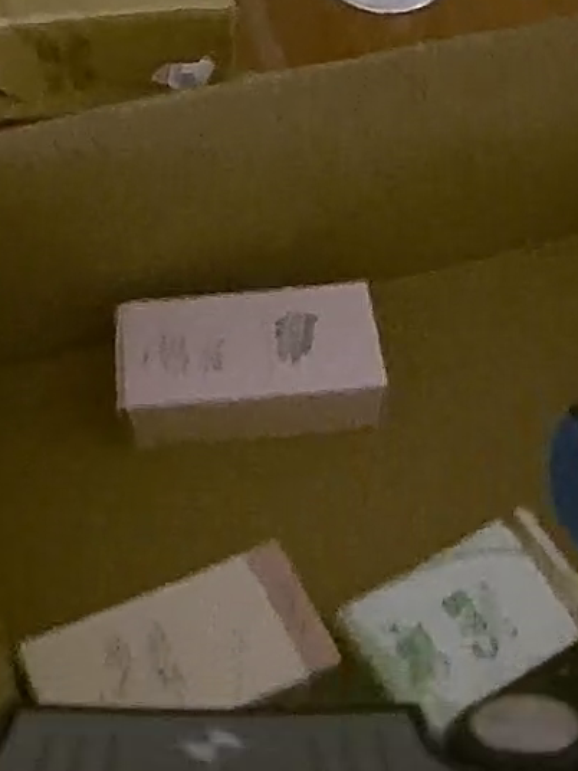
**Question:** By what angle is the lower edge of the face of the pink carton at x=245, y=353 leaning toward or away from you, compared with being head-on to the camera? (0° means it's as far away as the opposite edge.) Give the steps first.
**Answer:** Normal (right, down, forward): (0.04, -0.46, -0.89)
Result: toward me by 29°

